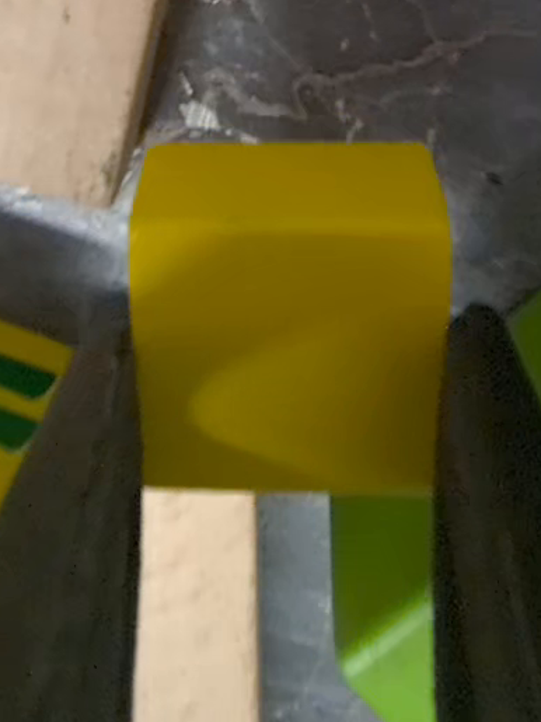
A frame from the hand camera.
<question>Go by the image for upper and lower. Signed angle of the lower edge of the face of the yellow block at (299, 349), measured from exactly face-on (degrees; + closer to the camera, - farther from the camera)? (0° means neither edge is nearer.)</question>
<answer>-38</answer>
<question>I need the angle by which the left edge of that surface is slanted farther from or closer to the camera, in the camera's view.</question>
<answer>0°</answer>
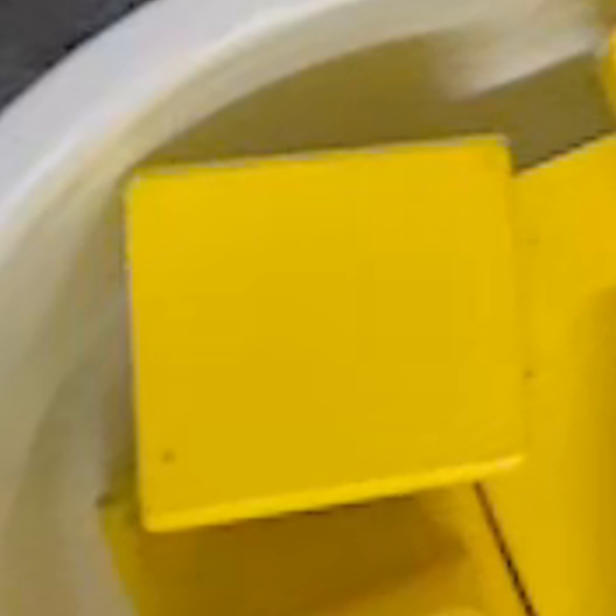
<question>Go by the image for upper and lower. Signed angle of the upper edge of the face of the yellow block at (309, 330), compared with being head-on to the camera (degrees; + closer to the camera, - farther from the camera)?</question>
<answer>2</answer>
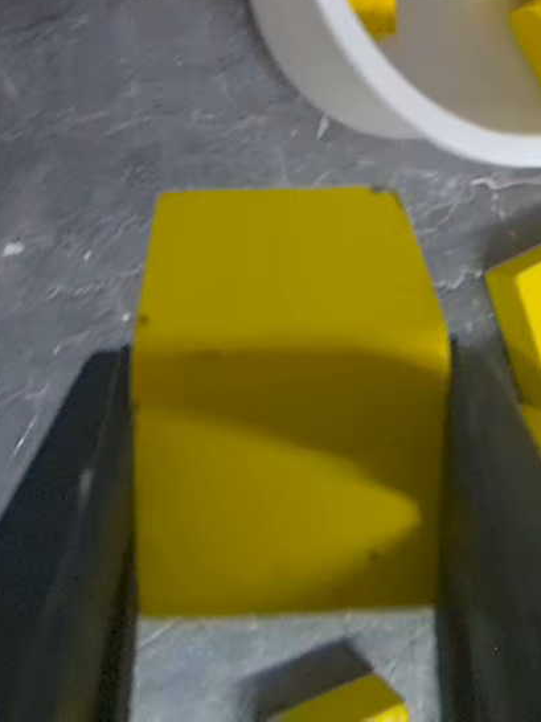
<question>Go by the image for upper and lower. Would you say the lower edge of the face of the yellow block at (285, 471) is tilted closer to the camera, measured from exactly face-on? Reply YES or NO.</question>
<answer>NO</answer>
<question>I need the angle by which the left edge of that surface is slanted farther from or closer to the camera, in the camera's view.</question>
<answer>6° closer to the camera</answer>
